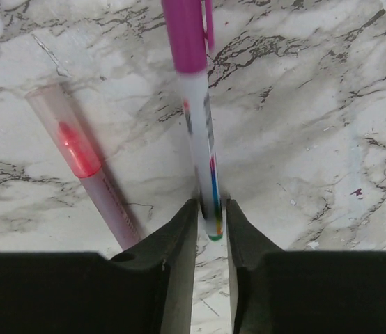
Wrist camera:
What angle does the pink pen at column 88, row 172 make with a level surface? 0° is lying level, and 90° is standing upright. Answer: 0 deg.
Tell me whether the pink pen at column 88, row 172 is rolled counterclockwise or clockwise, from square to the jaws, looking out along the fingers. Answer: CCW.
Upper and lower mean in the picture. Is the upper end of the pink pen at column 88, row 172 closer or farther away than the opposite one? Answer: Closer.
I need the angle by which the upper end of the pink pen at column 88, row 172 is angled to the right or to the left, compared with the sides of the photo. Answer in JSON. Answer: {"direction": "left", "degrees": 30}
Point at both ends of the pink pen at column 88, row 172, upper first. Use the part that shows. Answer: column 40, row 88 and column 131, row 246
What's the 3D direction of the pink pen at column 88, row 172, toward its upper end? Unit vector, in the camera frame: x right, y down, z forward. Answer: x=-0.24, y=-0.81, z=-0.54
